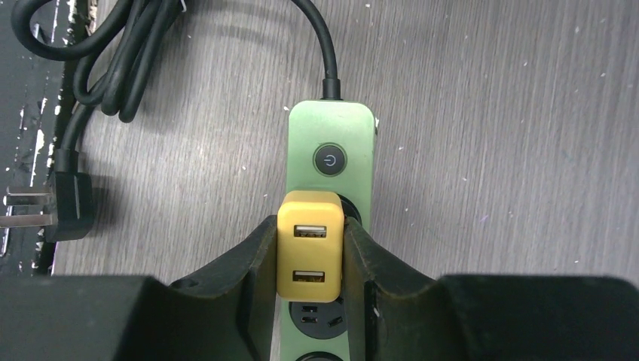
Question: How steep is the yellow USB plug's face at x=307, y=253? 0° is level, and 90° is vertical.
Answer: 11°

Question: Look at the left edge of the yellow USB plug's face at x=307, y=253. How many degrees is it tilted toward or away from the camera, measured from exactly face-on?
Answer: 2° away from the camera

